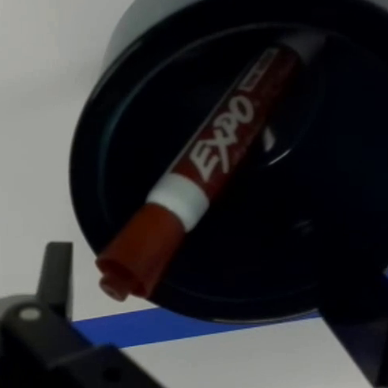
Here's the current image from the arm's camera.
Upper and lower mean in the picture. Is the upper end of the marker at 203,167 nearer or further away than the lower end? Further away.
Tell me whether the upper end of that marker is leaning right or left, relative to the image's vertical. Right.
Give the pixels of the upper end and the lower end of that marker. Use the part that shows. 304,24 and 111,296
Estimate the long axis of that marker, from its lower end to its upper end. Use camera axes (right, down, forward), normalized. x=0.48, y=-0.69, z=0.54
